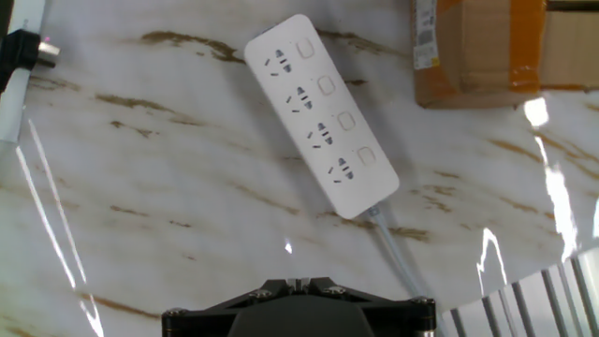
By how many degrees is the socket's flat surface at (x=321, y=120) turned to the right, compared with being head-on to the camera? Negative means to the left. 9
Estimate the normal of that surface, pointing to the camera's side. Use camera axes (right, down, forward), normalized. (0.10, 0.06, -0.99)
